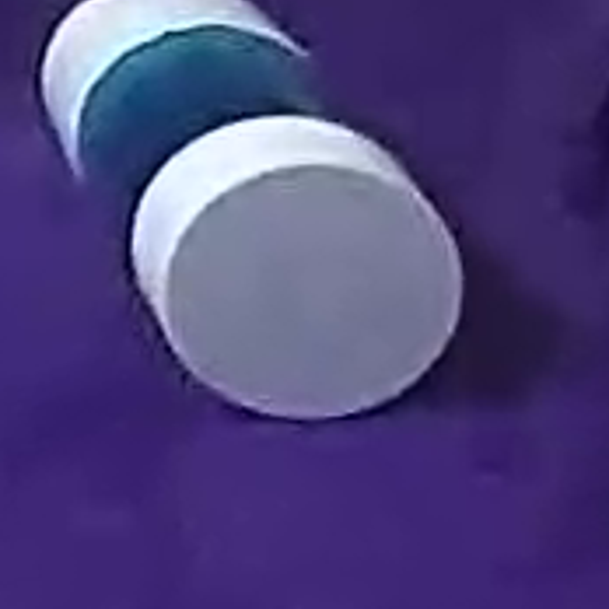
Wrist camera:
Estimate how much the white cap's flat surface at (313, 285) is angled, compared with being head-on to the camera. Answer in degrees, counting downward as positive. 22
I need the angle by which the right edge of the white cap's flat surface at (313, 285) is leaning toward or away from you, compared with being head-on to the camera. away by 13°
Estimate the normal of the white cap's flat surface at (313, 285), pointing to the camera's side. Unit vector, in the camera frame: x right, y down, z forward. [0.21, 0.38, -0.90]
